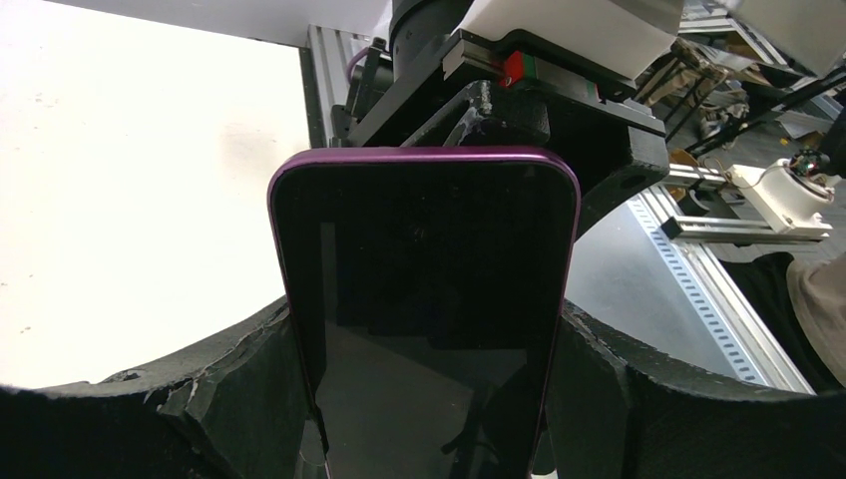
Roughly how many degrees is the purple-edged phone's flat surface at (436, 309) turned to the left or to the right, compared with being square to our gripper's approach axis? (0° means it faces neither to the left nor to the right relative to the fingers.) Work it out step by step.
Normal (right, down, forward): x=-0.03, y=0.48, z=-0.88
Fingers: x=0.01, y=-0.76, z=0.65
Result: Left by 1 degree.
